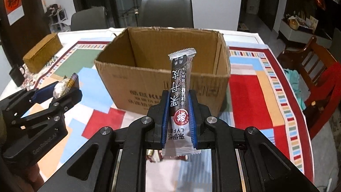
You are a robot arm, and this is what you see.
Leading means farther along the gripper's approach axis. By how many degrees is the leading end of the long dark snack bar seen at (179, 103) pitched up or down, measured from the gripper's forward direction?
up by 35 degrees
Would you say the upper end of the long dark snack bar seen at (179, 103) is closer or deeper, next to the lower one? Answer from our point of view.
deeper
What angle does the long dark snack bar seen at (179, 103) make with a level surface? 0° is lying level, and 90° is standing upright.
13 degrees
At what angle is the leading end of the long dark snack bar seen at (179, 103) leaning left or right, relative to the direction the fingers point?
right by 1 degree
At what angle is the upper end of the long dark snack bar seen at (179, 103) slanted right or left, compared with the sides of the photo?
right by 1 degree
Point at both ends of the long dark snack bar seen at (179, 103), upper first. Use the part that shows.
(179, 47) and (178, 157)
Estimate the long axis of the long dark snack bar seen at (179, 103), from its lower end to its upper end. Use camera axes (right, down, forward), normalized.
[0.04, -0.91, 0.40]
